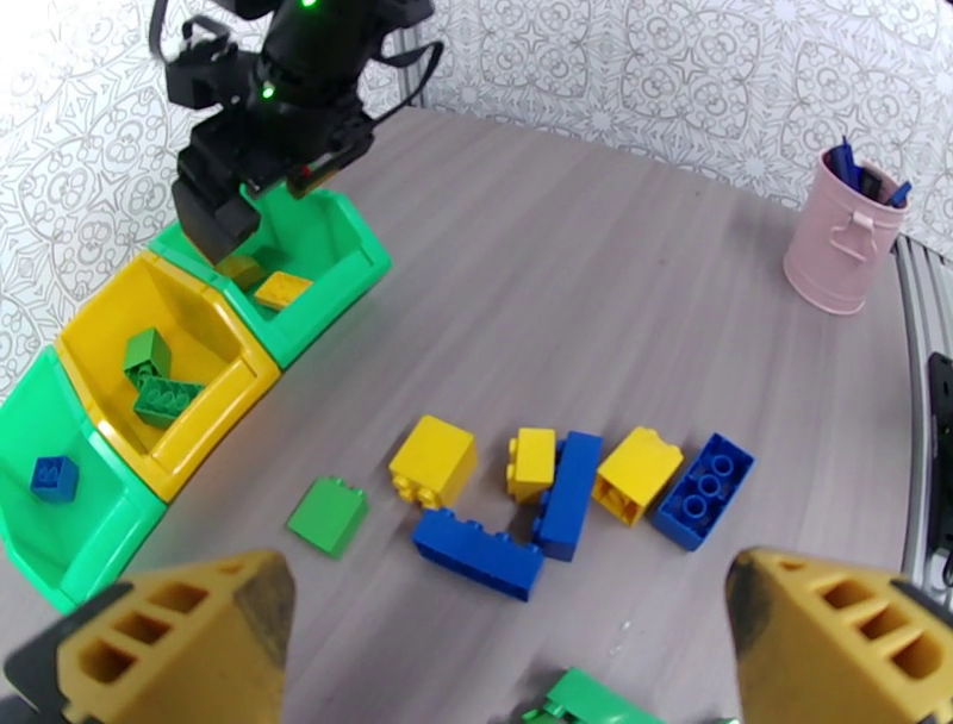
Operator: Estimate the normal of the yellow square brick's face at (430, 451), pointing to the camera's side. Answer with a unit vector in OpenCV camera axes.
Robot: [-0.06, -0.62, -0.78]
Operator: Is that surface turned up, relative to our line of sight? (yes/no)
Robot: yes
